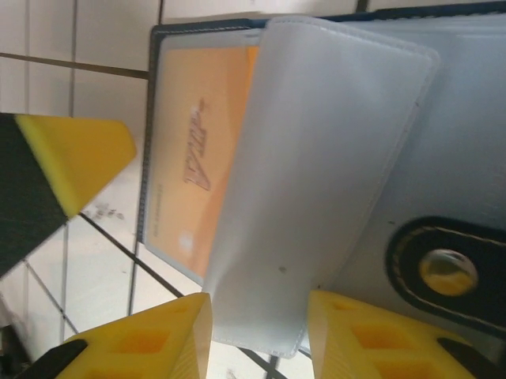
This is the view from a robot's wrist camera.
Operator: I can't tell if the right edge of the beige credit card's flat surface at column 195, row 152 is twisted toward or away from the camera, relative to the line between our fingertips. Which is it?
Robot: Toward
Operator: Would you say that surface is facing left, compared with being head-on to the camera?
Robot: Yep
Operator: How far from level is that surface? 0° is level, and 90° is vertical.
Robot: 1 degree
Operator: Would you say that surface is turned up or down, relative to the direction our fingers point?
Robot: Up
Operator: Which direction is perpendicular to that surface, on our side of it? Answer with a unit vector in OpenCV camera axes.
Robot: x=-0.65, y=0.05, z=-0.76
